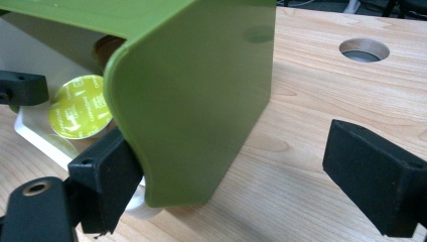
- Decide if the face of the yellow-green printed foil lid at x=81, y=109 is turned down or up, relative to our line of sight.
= up
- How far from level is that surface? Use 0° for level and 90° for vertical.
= 23 deg
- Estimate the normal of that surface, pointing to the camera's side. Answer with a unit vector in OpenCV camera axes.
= x=0.00, y=-0.34, z=-0.94
